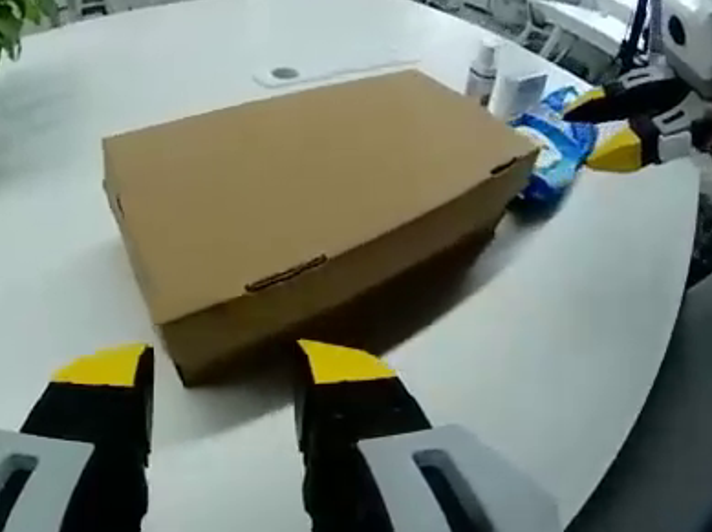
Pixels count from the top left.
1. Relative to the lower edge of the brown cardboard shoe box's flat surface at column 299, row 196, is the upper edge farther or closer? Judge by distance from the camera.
Farther.
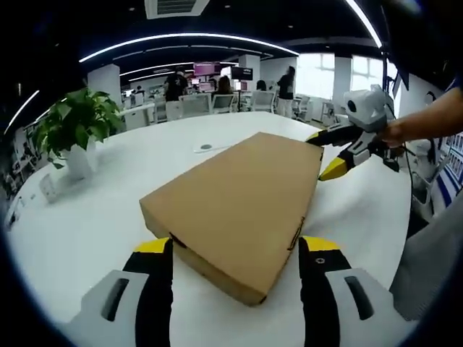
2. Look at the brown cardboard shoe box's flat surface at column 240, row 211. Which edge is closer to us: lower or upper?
Lower.
